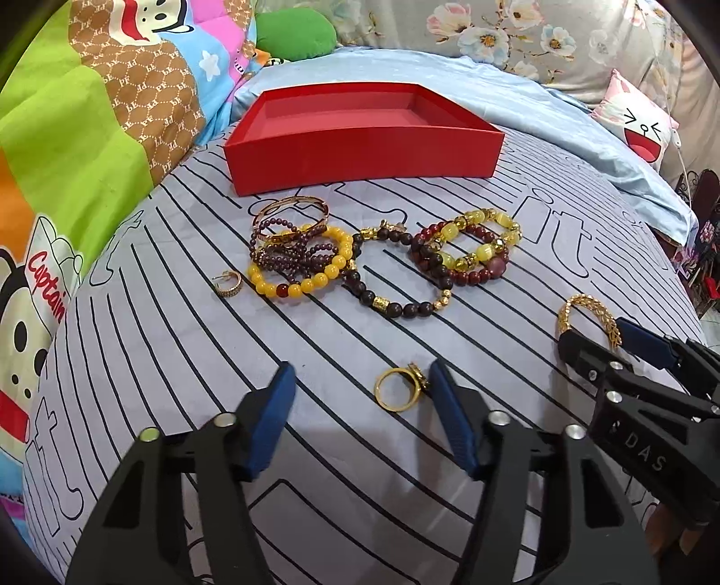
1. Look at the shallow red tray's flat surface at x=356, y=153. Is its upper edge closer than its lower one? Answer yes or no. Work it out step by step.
Normal (right, down, forward): (0.17, 0.80, -0.57)
Result: yes
